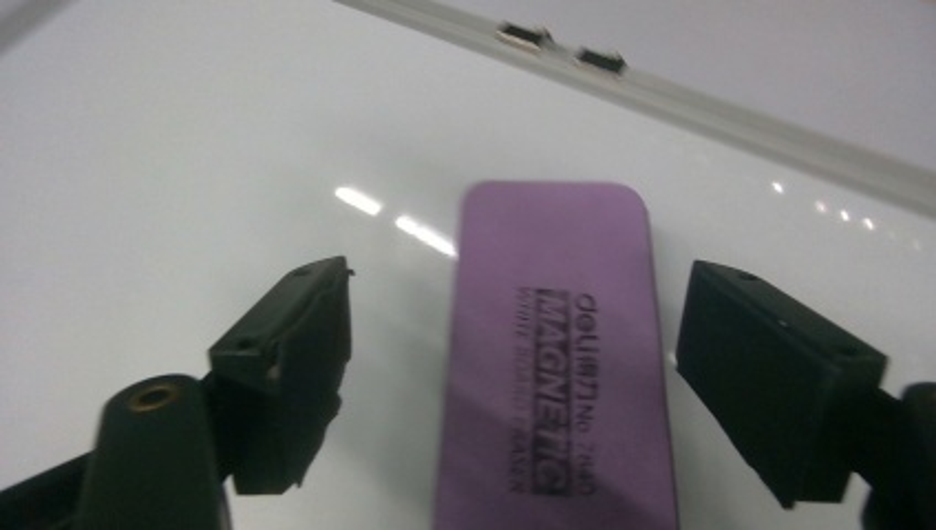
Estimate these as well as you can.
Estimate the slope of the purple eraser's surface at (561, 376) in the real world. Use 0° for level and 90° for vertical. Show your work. Normal (right, down, forward): [-0.07, -0.41, -0.91]
Up: [-0.06, -0.41, -0.91]
Result: 1 deg
